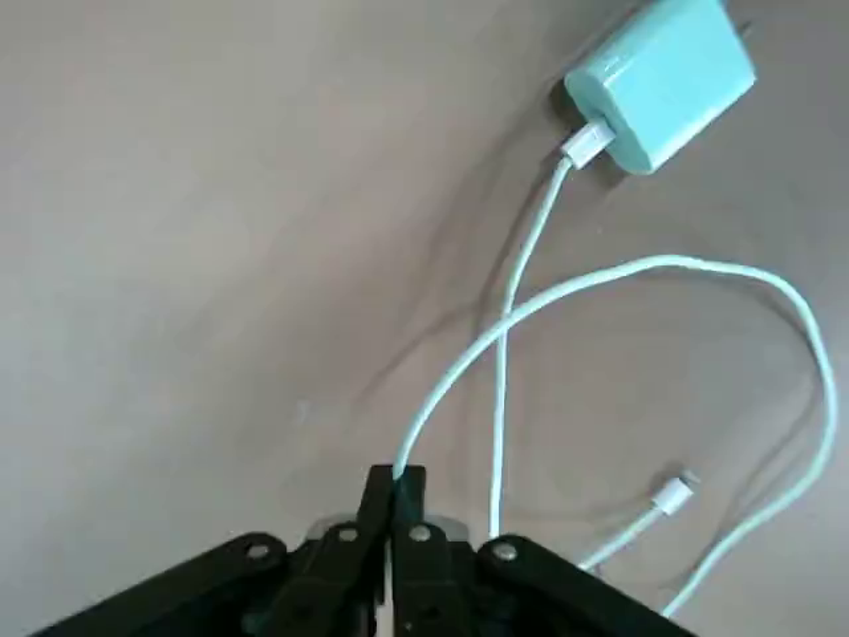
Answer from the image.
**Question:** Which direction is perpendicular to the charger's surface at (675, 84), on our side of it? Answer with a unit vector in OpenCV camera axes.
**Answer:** x=0.10, y=0.28, z=-0.96

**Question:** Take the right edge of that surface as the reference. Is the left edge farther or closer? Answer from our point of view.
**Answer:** Closer.

